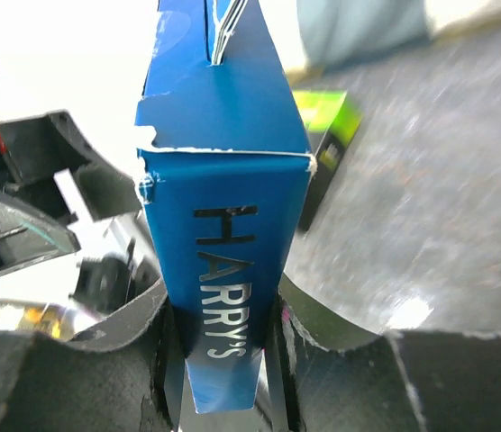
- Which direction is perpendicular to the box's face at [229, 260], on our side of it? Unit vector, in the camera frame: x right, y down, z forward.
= x=0.13, y=0.72, z=-0.68
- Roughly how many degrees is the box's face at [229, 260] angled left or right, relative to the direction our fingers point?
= right by 5°
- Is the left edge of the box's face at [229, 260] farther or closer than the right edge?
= closer
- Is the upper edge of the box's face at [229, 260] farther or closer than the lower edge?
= closer
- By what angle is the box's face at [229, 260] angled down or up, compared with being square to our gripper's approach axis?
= up by 3°
